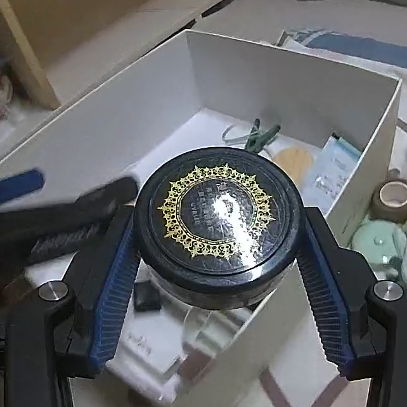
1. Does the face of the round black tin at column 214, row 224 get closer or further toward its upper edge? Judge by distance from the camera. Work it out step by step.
Normal (right, down, forward): [-0.03, -0.52, -0.86]
Result: further
